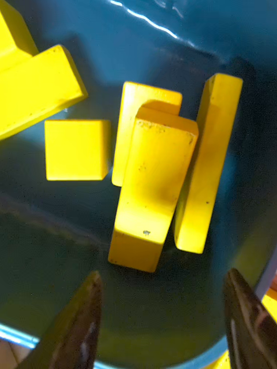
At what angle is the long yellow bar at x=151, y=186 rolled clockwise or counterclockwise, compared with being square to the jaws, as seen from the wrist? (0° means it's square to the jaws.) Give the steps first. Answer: Ends: upper x=168, y=113; lower x=132, y=268
Axis, lower to upper (right, down, forward): (0.18, -0.85, -0.50)
Fingers: (0.10, -0.57, 0.81)
Result: Clockwise by 13°.
